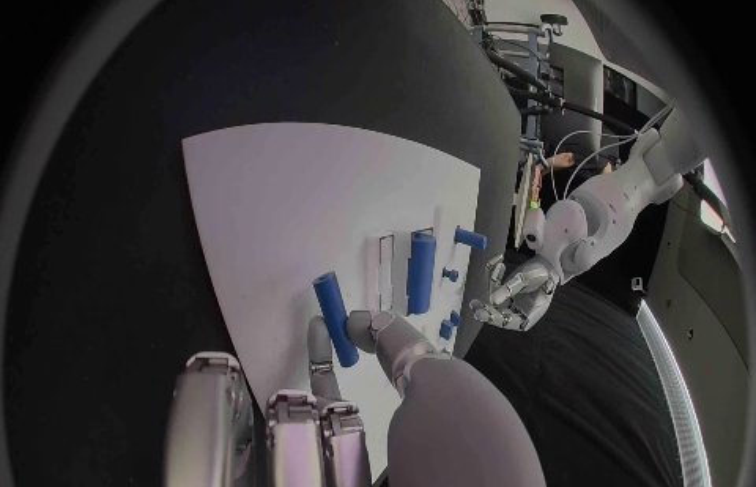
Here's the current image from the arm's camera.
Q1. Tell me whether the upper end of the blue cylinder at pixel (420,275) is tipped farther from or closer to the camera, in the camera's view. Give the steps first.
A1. Ends: upper (423,233); lower (417,315)
Axis, lower to upper (right, down, forward): [-0.02, -0.96, -0.26]
Result: closer

